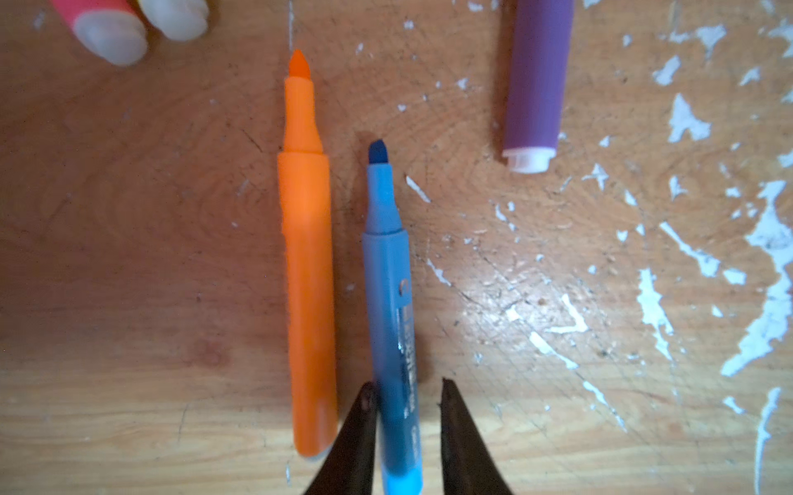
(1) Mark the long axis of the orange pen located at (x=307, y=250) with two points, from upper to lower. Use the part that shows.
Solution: (x=298, y=50) and (x=317, y=455)
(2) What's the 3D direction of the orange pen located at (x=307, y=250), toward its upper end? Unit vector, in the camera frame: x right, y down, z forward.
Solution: x=0.00, y=-0.98, z=-0.20
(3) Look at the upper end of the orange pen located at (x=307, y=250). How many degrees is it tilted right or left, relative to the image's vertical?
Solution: Left by 3 deg.
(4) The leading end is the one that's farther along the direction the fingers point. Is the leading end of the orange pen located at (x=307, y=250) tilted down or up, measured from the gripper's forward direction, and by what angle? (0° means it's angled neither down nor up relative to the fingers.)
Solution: Up by 73 deg.
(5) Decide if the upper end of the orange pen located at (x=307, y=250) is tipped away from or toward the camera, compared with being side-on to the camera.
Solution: Toward.
